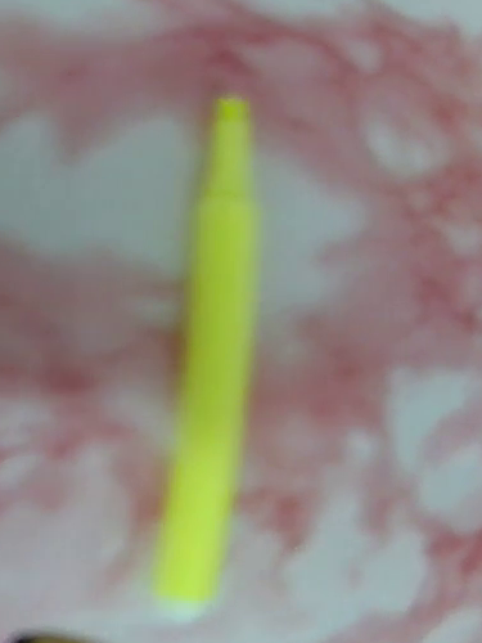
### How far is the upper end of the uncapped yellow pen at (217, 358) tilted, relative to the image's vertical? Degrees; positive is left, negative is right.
-6

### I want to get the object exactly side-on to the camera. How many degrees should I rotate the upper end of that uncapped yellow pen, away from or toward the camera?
turn it toward the camera by 5 degrees

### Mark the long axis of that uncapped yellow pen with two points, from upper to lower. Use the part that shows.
(229, 95) and (178, 617)

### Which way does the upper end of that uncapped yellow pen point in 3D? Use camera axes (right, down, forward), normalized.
x=0.07, y=-0.99, z=0.12

